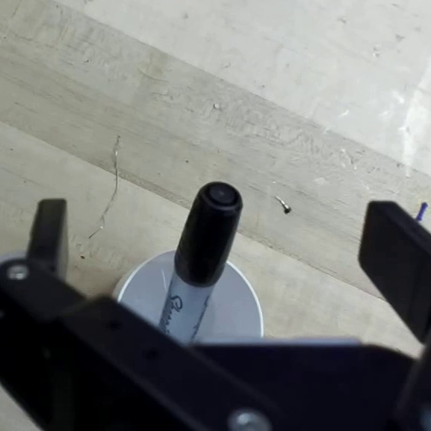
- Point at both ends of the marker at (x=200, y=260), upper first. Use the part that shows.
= (x=225, y=183) and (x=173, y=339)
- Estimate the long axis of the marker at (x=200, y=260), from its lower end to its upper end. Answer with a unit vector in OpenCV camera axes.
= x=0.23, y=-0.69, z=-0.69
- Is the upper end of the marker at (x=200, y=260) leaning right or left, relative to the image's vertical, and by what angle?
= 19 degrees right
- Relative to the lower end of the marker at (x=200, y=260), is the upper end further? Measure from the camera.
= No
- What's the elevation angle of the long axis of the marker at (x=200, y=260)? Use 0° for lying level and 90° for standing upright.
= 53 degrees
